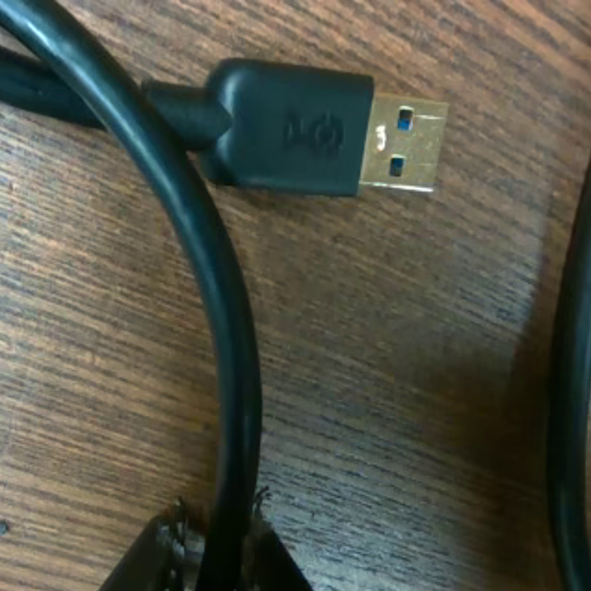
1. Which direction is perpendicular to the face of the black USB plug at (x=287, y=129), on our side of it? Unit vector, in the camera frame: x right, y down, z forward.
x=0.28, y=0.28, z=-0.92
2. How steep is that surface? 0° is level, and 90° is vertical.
2°
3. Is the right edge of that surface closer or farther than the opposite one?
Farther
